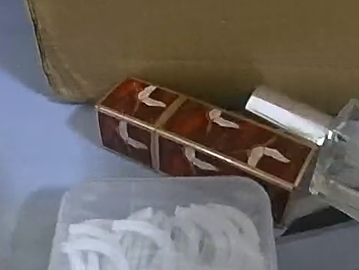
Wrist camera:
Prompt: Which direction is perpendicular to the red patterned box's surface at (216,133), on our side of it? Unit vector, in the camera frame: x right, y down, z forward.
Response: x=-0.02, y=-0.69, z=-0.73

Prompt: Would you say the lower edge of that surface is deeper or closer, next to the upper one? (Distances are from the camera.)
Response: Closer

